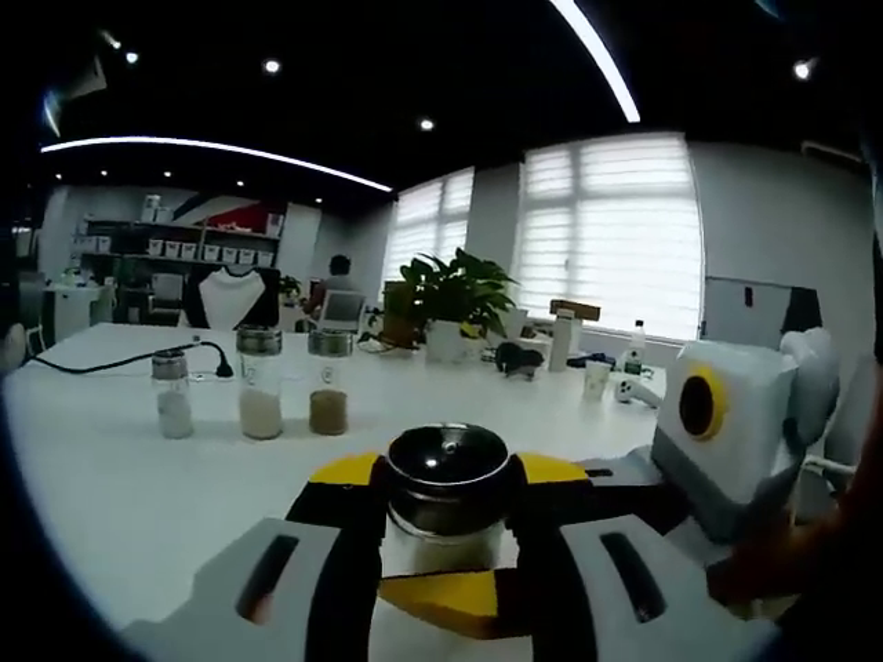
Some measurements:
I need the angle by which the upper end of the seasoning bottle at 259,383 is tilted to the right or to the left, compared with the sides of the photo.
to the left by 2 degrees

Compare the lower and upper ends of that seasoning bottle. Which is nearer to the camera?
the upper end

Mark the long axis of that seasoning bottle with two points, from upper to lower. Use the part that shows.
259,327 and 263,438

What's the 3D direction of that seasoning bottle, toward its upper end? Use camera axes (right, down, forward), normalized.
(0.11, -0.99, -0.07)

